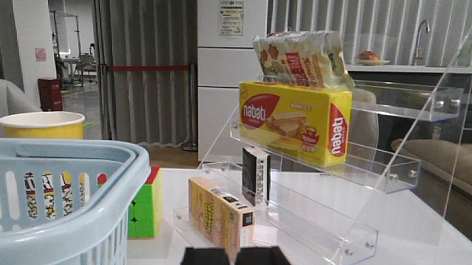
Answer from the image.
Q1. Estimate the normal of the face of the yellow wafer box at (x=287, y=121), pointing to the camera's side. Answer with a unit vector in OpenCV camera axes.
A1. [-0.84, 0.15, -0.53]

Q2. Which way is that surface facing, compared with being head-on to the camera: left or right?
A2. left

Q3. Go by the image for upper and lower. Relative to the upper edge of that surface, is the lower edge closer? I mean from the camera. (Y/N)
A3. N

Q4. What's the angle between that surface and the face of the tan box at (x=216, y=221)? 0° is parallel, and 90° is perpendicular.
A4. 3°

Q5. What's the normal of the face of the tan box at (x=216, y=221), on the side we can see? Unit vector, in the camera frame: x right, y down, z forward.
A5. [-0.85, 0.09, -0.52]

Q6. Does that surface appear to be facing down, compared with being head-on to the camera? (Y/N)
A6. Y

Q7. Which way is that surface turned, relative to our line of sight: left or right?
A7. left

